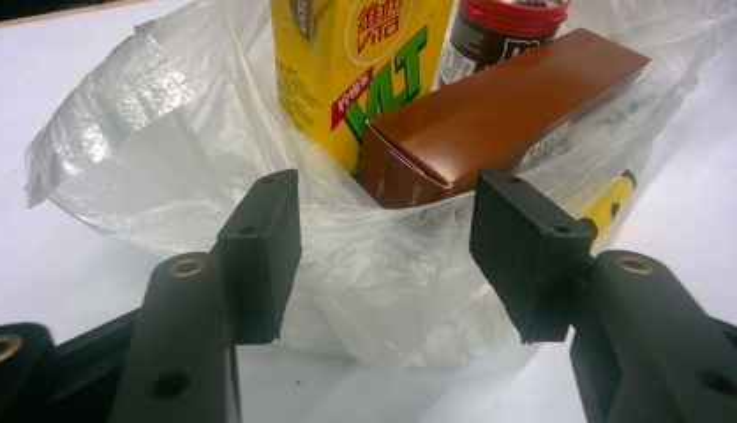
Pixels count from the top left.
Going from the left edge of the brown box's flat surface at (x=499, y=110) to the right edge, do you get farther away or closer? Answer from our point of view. Farther away
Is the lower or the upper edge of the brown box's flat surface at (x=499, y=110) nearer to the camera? The lower edge
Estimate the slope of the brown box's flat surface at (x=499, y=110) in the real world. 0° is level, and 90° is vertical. 1 deg
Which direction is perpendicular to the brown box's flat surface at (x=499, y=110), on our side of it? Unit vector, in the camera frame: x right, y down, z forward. x=0.10, y=-0.63, z=-0.77
